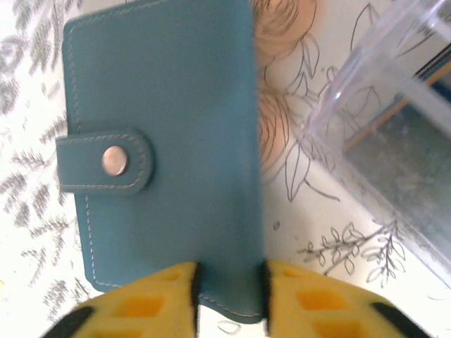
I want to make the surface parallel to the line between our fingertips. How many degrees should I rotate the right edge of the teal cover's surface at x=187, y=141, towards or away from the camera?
Turn it away from the camera by 23 deg.

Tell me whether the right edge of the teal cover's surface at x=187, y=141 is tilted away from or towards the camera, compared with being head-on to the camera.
Towards.

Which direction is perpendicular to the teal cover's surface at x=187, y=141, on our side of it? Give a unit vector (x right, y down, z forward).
x=-0.39, y=0.11, z=-0.91

